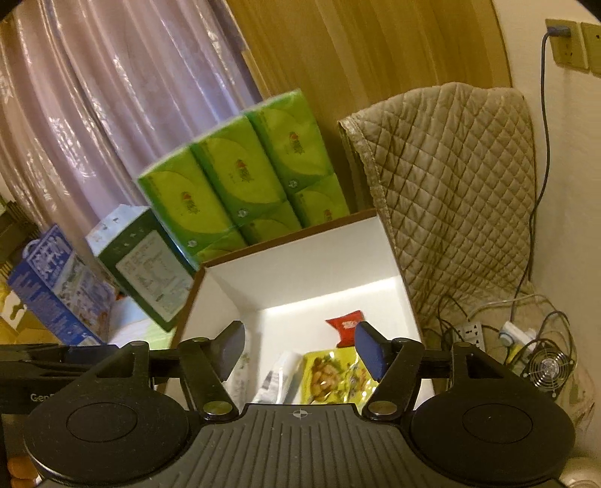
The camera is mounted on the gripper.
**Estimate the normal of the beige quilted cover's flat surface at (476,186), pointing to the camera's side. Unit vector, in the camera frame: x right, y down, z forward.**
[0.06, 0.46, -0.89]

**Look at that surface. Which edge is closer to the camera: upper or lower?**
The upper edge.

